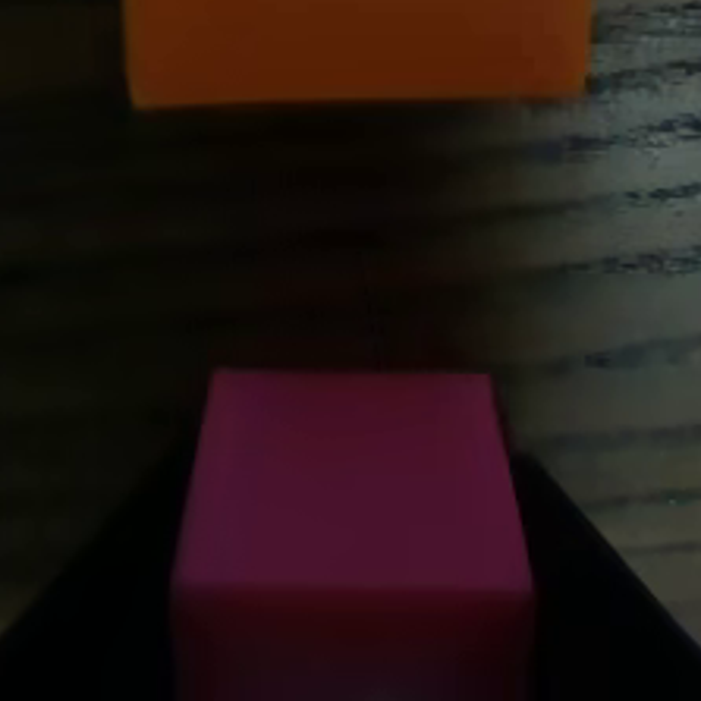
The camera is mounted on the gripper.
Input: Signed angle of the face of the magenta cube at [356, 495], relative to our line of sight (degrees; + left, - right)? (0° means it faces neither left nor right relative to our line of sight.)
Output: -2
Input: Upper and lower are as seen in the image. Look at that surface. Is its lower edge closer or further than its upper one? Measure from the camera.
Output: Closer
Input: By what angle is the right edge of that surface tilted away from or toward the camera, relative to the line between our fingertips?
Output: Away by 1 degree
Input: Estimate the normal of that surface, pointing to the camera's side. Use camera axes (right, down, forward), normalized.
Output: (0.01, -0.86, -0.51)
